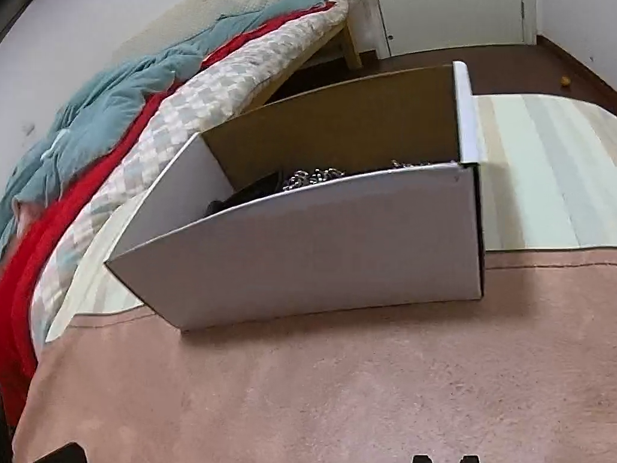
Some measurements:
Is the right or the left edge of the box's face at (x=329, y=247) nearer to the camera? right
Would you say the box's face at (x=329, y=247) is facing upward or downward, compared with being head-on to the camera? down
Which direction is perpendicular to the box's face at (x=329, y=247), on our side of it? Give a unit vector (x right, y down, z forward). (-0.20, 0.69, -0.69)
